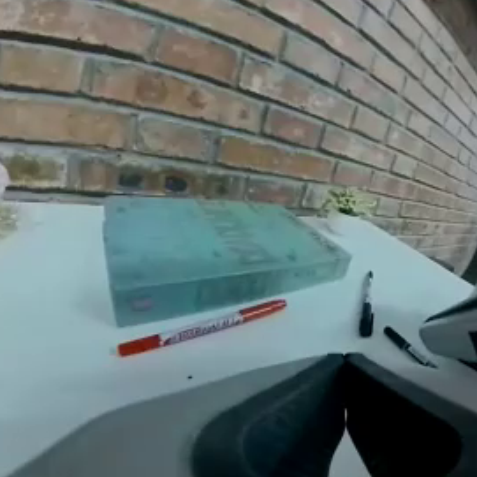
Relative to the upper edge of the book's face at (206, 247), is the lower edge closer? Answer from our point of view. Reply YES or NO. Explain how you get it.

Normal (right, down, forward): x=0.20, y=-0.88, z=-0.44
Result: YES

